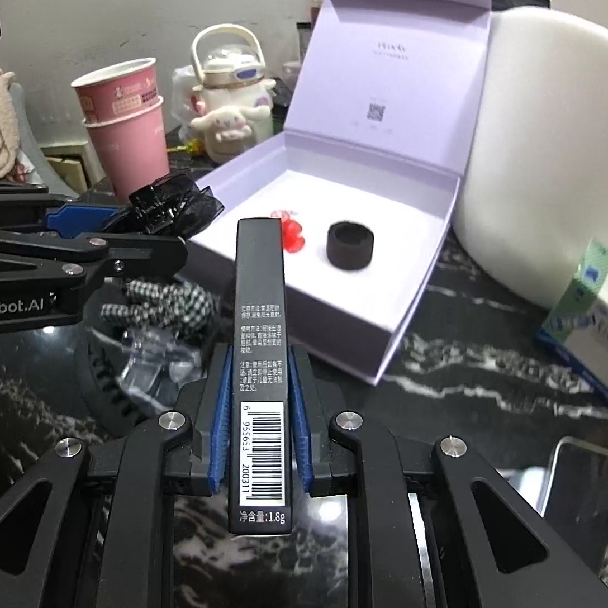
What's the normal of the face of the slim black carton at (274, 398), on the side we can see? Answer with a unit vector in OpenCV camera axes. [0.07, -0.49, -0.87]
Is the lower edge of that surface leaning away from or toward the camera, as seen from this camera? toward
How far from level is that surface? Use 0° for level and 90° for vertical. 11 degrees
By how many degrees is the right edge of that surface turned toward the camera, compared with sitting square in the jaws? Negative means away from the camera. 2
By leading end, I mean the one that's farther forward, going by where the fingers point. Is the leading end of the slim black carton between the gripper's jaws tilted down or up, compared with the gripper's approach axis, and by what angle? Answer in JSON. {"direction": "up", "degrees": 38}
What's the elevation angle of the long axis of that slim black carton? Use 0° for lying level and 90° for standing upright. 10 degrees
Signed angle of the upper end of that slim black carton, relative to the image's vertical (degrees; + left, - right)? 1
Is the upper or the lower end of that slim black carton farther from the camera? upper
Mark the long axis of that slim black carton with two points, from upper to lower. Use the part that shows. (258, 217) and (262, 535)
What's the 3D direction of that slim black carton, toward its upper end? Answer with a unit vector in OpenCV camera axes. [-0.08, -0.87, 0.49]
